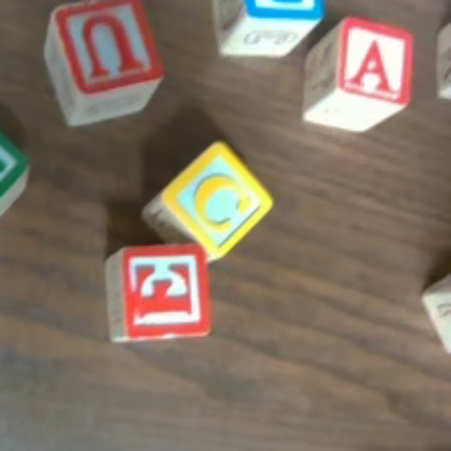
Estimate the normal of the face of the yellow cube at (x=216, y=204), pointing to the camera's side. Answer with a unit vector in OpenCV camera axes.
[0.34, -0.16, -0.93]
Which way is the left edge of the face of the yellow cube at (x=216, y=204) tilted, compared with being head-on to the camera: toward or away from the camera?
toward the camera
